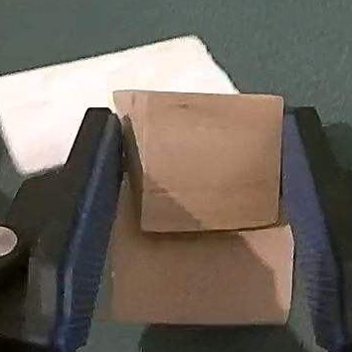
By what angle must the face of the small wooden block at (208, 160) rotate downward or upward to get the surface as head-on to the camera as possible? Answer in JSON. {"turn": "up", "degrees": 5}
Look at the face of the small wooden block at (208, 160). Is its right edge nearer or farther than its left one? farther
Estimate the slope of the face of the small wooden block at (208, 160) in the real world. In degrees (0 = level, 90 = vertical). 44 degrees
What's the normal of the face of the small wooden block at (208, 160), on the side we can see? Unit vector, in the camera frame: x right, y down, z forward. x=0.13, y=0.11, z=-0.98
